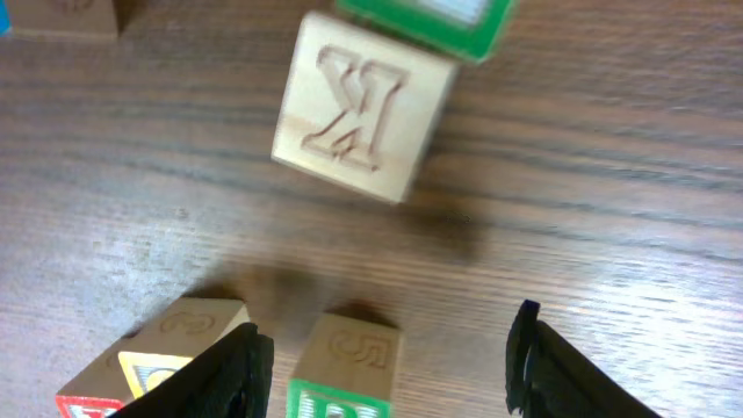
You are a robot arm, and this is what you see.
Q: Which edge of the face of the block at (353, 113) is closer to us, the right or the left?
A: right
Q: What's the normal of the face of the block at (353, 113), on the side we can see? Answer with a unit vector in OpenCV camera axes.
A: [-0.18, 0.36, -0.92]
